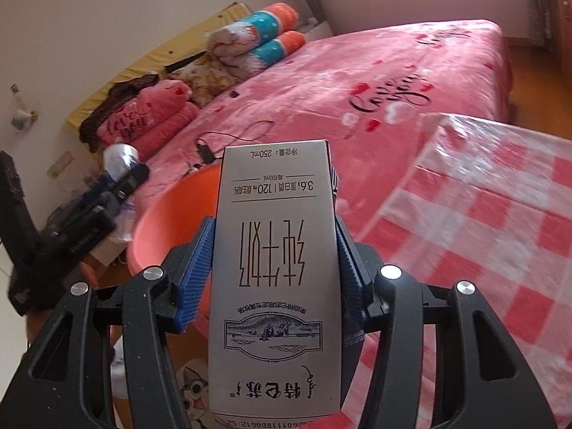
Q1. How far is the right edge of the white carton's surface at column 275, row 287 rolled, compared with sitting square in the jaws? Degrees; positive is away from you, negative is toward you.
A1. -8

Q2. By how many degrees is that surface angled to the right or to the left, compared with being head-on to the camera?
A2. 8 deg left

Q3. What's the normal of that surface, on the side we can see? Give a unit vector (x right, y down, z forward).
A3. x=-0.11, y=-0.33, z=-0.94

